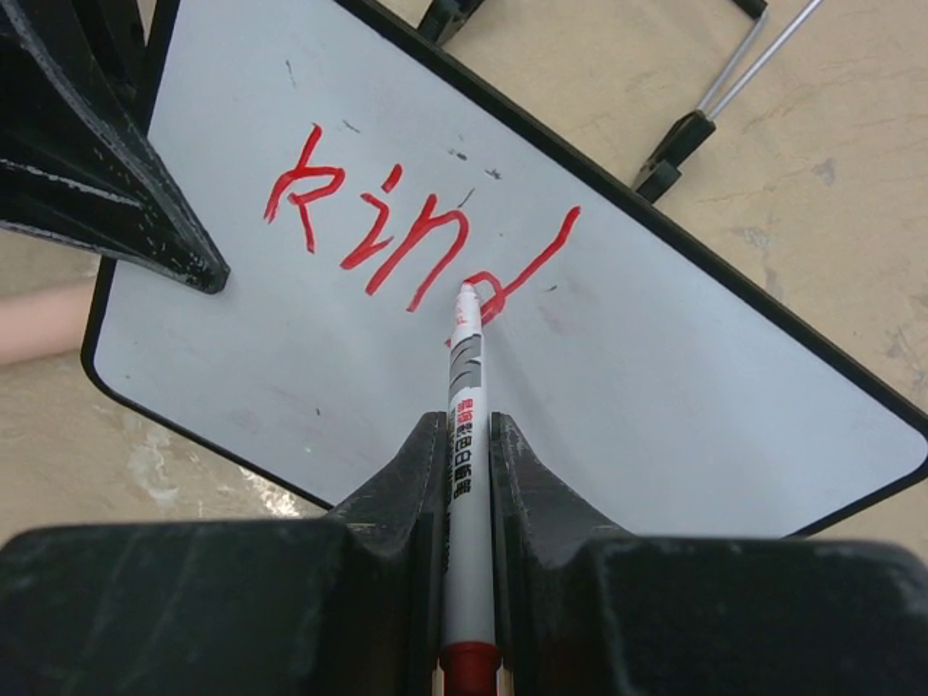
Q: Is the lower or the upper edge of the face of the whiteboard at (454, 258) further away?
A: Lower.
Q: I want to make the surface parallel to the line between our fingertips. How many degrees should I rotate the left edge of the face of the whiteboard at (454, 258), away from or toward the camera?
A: Turn it 13 deg toward the camera.
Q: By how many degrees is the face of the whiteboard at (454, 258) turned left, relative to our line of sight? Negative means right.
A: 17
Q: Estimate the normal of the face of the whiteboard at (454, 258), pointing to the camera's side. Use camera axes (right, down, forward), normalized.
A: (-0.24, 0.61, -0.76)
